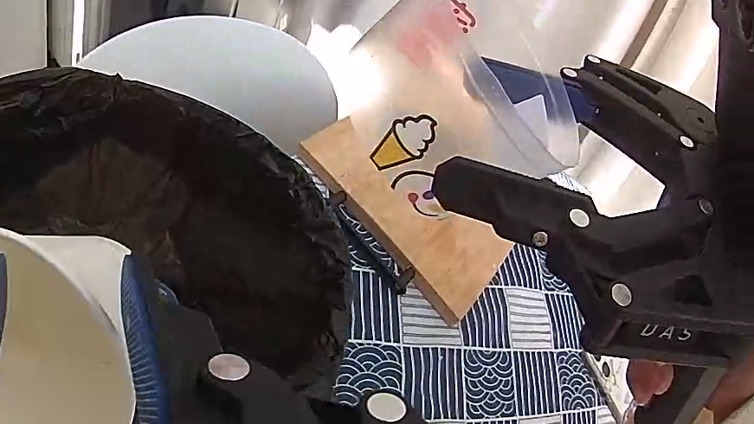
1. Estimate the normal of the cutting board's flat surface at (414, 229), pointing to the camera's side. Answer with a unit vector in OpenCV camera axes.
(0.46, -0.57, -0.68)
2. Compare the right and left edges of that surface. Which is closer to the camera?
left
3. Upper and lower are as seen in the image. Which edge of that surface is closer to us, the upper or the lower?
lower
